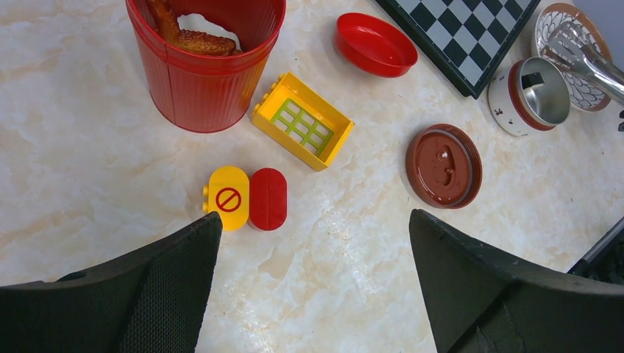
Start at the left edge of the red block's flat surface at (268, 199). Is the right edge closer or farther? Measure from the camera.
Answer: Farther.
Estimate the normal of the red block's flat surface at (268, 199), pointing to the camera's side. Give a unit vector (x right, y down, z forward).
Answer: [0.29, -0.18, -0.94]
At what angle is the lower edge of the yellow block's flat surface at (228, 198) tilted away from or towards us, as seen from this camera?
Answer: Towards by 7 degrees.
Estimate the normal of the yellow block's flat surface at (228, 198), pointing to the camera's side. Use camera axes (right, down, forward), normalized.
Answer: [0.33, -0.18, -0.93]
